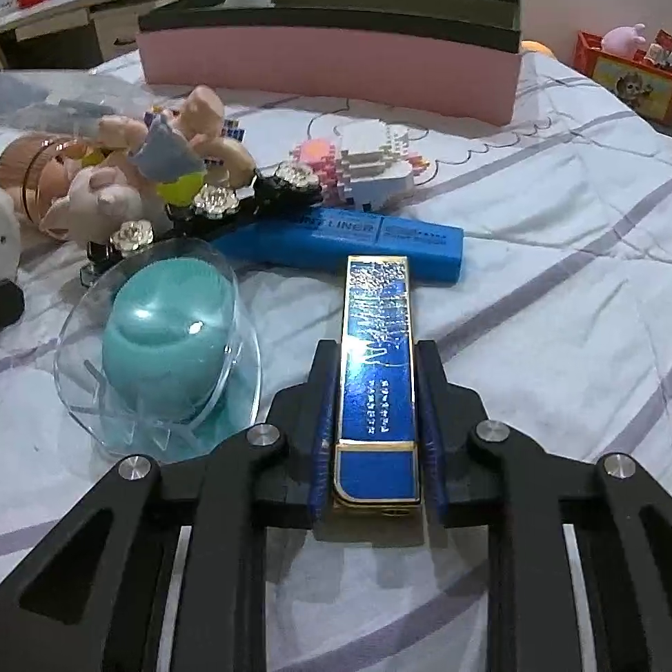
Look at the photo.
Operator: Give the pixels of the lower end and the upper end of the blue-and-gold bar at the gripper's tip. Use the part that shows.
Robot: column 376, row 511 and column 380, row 256
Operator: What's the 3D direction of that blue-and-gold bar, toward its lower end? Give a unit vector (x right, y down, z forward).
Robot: x=-0.08, y=0.76, z=-0.64
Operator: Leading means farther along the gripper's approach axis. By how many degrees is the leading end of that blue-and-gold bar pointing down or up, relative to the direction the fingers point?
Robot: Up by 23°
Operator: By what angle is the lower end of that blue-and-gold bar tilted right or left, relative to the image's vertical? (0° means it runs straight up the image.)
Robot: Left by 1°
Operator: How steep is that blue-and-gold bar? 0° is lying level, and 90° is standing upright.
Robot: 6°
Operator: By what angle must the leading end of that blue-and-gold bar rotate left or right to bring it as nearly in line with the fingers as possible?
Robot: Turn it left by 1°
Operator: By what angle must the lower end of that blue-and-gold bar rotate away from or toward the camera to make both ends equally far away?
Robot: Turn it away from the camera by 37°
